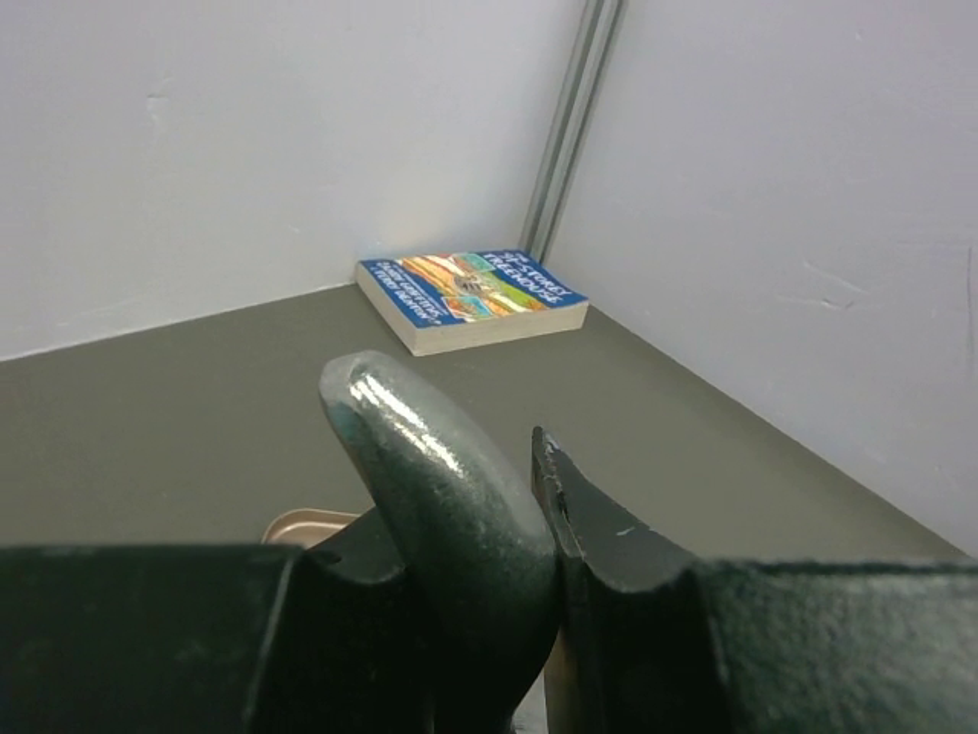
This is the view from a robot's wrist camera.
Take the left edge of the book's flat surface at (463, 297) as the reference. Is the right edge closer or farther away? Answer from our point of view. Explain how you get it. Normal (right, down, forward): [0.21, -0.80, -0.57]
Result: farther away
